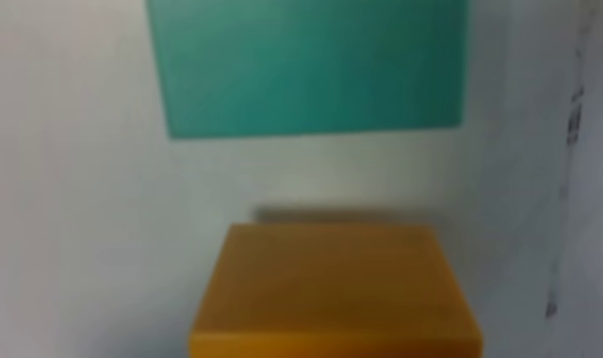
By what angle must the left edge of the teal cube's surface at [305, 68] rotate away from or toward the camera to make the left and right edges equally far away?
turn it 1 degree away from the camera

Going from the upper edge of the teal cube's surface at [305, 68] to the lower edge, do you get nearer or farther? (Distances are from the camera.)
farther

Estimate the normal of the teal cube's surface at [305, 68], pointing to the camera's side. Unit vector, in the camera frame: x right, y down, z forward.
[0.01, 0.34, -0.94]

